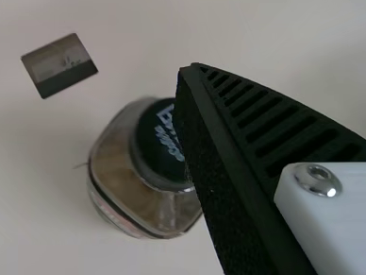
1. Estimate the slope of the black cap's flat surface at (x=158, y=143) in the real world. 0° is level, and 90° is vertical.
3°.
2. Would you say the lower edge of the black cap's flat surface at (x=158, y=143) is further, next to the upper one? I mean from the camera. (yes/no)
No.
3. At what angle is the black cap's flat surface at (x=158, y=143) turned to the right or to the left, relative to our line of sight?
10° to the right.
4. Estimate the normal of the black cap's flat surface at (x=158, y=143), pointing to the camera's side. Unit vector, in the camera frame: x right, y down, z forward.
x=0.23, y=-0.22, z=-0.95
